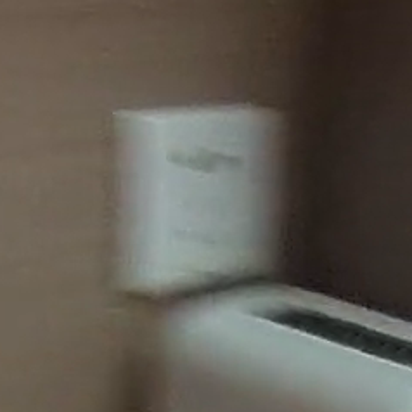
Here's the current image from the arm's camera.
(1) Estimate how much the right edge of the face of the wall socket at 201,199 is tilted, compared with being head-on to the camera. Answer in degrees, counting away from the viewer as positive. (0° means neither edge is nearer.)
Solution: 44
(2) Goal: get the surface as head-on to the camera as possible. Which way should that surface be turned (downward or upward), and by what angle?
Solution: Turn it up by 12°
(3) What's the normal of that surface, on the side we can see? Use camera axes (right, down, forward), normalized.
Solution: [0.69, 0.16, -0.71]
